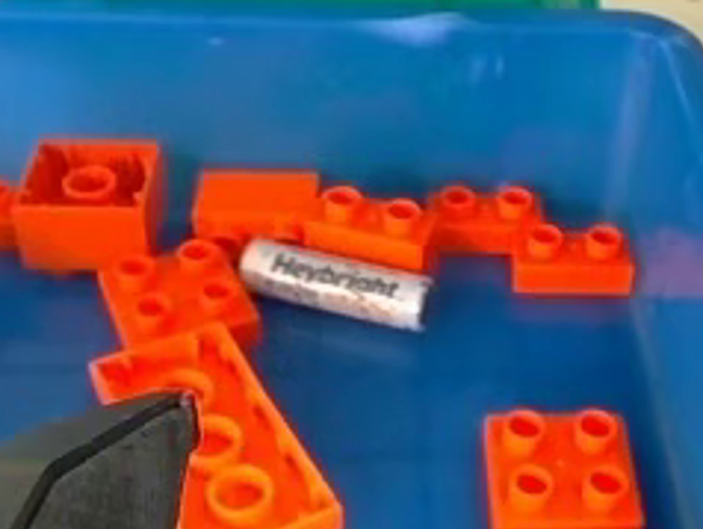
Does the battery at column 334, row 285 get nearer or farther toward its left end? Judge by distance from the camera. Farther
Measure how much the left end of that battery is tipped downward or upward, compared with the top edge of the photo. Up by 13 deg
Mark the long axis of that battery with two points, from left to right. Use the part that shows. column 241, row 263 and column 425, row 306
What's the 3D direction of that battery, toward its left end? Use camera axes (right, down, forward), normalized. x=-0.94, y=-0.21, z=0.28
